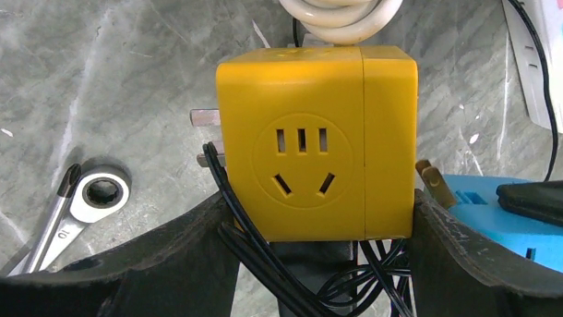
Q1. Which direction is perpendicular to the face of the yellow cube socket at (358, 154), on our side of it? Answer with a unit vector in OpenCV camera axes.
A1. x=-0.14, y=0.30, z=-0.94

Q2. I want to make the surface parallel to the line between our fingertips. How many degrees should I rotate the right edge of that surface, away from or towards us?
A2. turn it towards us by 1°

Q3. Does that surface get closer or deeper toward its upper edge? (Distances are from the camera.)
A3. closer

